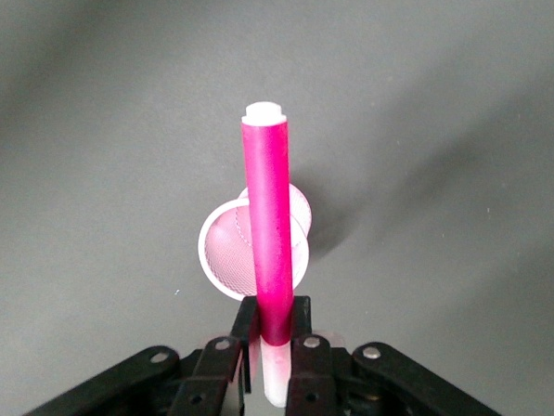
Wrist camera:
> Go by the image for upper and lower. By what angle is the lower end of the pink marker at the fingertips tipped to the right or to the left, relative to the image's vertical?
3° right
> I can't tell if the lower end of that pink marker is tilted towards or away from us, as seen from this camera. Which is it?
Away
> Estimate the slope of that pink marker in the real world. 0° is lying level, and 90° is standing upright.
11°
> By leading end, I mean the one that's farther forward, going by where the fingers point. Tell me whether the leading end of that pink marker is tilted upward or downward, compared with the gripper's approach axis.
Down
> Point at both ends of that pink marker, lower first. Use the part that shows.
<280, 406> and <266, 102>
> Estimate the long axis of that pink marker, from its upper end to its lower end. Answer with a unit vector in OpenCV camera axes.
[0.03, 0.89, 0.45]
